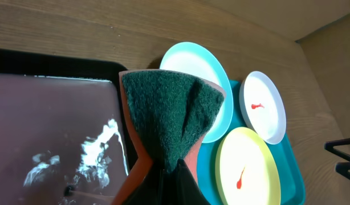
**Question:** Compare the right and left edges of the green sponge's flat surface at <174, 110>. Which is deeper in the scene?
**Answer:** Right

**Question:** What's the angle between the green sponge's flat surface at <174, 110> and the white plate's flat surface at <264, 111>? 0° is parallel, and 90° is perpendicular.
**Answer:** 32 degrees

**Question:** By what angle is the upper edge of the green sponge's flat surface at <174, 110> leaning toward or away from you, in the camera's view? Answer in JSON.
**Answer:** {"direction": "toward", "degrees": 5}

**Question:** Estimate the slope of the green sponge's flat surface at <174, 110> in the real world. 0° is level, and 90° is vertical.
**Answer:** 36 degrees

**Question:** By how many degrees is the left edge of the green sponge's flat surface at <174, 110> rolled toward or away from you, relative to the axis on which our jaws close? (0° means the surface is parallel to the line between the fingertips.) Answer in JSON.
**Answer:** {"direction": "toward", "degrees": 6}

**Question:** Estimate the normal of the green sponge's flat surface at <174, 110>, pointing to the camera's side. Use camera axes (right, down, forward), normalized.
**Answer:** x=0.14, y=0.04, z=-0.99

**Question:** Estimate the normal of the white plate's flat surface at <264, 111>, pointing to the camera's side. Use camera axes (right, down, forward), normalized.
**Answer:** x=0.57, y=-0.25, z=-0.79

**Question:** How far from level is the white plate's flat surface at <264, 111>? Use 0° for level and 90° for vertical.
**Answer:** 5 degrees

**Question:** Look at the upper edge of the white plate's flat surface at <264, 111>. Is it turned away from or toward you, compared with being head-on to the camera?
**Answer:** Away

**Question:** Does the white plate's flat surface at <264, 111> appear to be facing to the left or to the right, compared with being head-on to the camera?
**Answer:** Right

